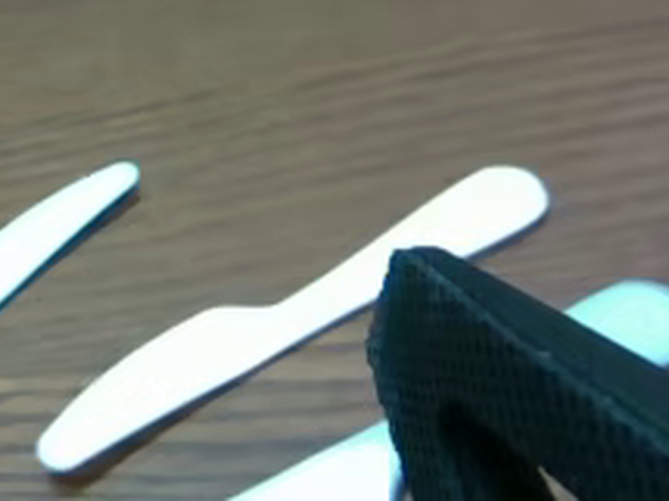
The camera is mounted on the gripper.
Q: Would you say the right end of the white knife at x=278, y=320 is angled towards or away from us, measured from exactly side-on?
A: away
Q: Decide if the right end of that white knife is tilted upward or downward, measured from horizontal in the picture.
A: up
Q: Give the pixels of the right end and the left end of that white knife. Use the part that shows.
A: x=537, y=179 and x=35, y=449
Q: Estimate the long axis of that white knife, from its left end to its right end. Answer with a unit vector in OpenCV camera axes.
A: x=0.77, y=-0.46, z=0.44
